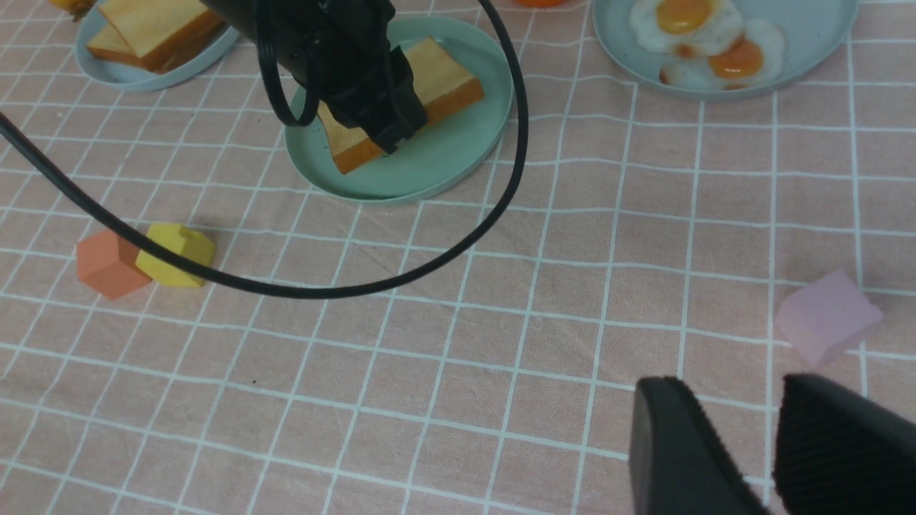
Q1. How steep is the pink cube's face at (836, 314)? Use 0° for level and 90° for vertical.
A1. 1°.

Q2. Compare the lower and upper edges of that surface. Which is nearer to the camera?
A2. Lower.

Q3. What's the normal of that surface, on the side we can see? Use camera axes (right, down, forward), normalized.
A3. (-0.25, -0.47, -0.84)

